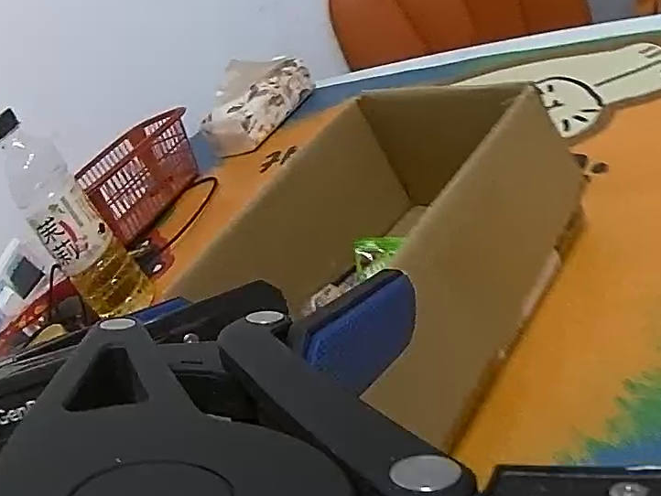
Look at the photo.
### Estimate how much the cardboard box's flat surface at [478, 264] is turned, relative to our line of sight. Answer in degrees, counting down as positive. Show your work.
Normal (right, down, forward): (0.57, 0.02, -0.82)
Result: 2

